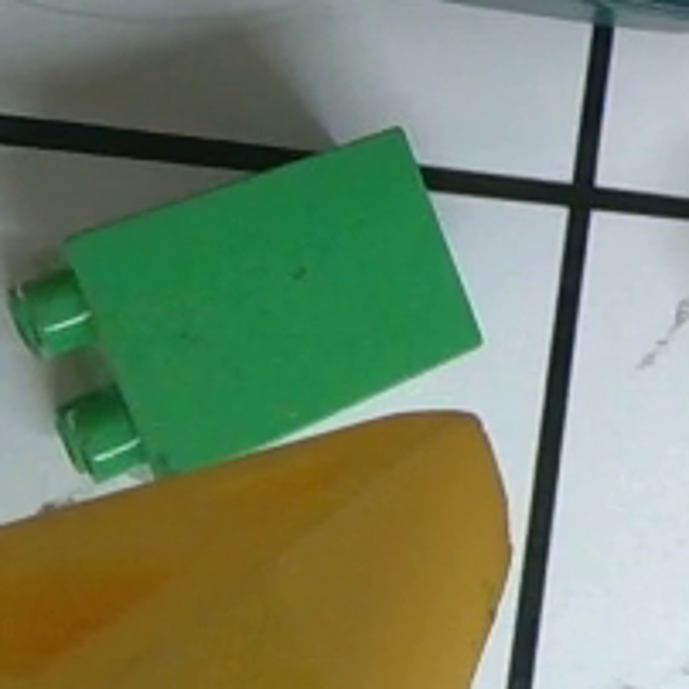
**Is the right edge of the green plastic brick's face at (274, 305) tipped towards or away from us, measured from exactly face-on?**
away

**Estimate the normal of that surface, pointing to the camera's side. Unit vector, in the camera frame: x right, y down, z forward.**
(0.22, 0.01, -0.97)

